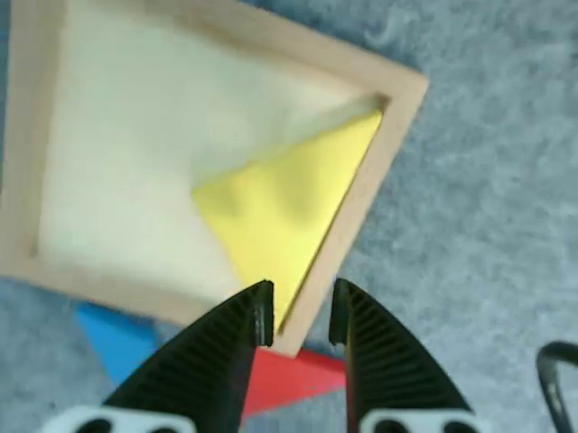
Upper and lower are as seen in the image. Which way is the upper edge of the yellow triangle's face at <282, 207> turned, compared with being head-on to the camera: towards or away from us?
towards

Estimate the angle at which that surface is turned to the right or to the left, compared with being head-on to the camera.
4° left

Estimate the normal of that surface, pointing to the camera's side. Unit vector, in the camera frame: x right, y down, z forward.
[-0.05, 0.43, -0.90]

